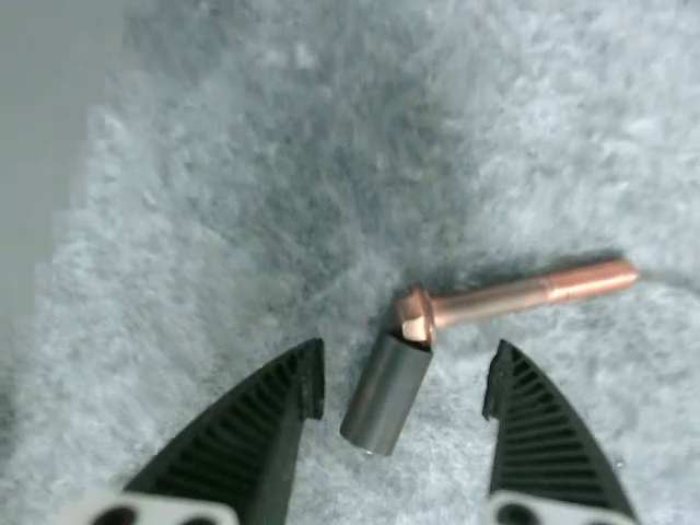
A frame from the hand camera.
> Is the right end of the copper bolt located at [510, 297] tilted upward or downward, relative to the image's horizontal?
up
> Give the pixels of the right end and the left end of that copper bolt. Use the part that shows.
[637, 270] and [398, 321]
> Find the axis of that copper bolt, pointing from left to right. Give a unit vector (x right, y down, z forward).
x=0.98, y=-0.20, z=0.07
